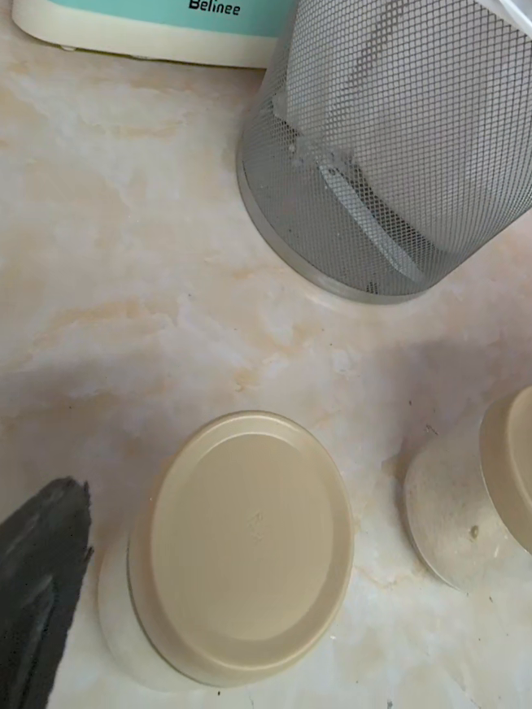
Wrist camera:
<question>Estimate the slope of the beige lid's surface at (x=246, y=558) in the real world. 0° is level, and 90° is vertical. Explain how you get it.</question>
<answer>Normal (right, down, forward): [0.38, -0.37, -0.85]
Up: [0.33, -0.37, -0.87]
Result: 3°</answer>
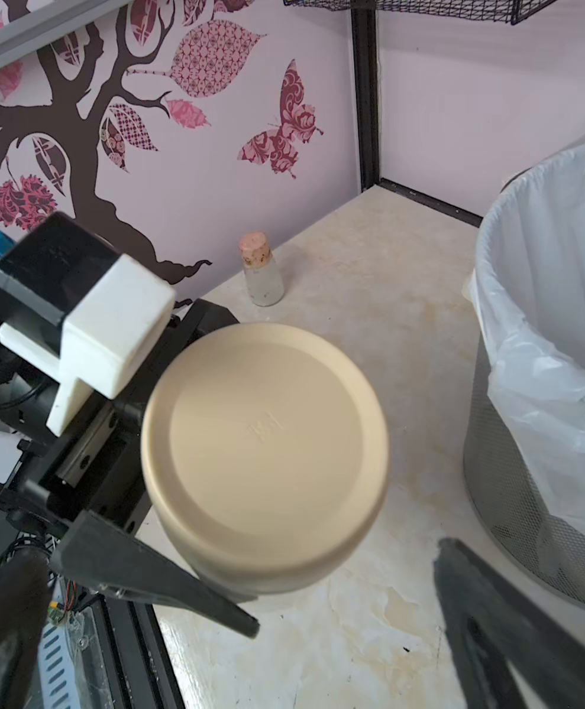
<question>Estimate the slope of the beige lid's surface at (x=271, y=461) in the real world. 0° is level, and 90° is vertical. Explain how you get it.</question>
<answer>Normal (right, down, forward): [0.13, -0.51, -0.85]
Up: [-0.17, -0.63, -0.75]
Result: 19°</answer>
